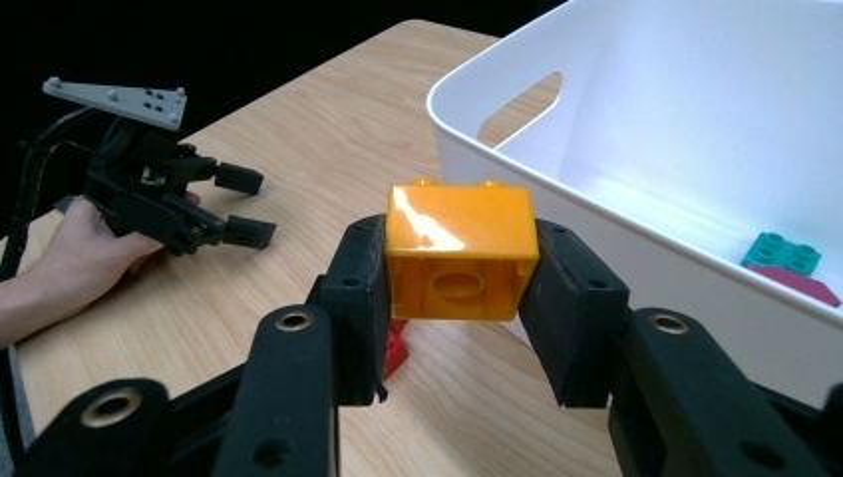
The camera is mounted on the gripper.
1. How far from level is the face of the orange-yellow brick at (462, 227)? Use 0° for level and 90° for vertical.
11°.
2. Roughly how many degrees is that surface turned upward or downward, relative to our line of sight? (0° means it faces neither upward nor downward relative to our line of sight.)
35° up.
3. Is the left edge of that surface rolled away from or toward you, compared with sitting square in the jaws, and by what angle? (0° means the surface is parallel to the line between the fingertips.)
3° away.
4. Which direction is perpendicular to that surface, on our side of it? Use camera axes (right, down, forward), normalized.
(-0.05, -0.56, -0.83)
